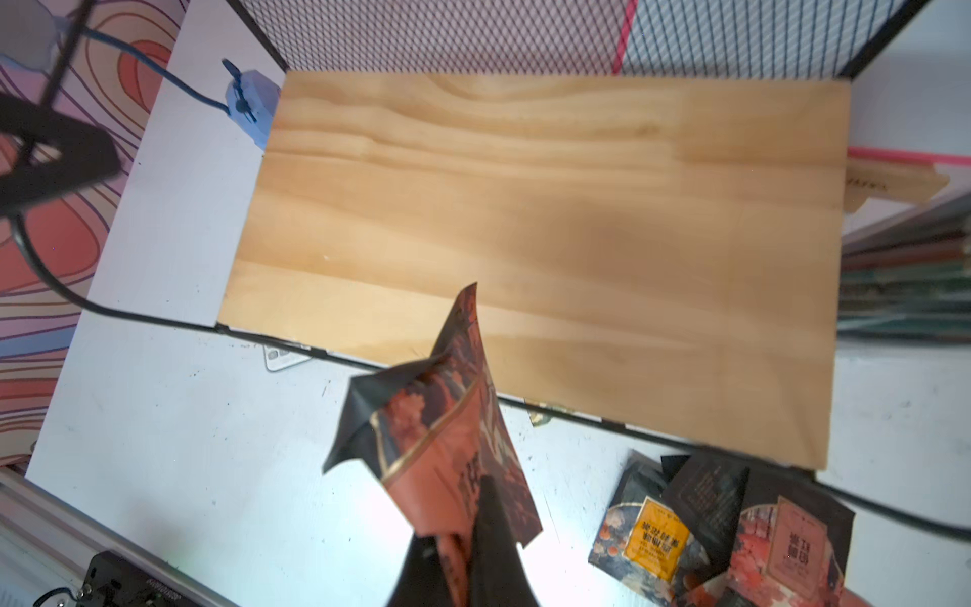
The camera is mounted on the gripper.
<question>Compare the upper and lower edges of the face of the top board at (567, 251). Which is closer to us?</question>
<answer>lower</answer>
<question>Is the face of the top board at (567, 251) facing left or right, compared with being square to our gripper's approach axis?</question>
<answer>left</answer>
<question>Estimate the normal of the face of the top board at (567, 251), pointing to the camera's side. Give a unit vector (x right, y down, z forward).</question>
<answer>x=-0.17, y=-0.19, z=-0.97</answer>
